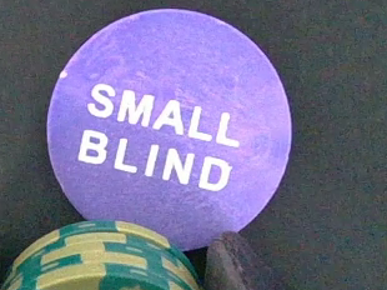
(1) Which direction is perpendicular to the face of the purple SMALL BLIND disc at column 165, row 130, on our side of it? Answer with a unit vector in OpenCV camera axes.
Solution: x=0.15, y=0.10, z=-0.98
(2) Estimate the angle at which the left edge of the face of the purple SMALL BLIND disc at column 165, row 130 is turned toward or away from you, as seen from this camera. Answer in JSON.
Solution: {"direction": "toward", "degrees": 6}
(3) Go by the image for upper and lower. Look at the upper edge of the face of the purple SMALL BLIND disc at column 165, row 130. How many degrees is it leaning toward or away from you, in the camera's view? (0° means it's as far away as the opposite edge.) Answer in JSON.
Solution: {"direction": "toward", "degrees": 4}
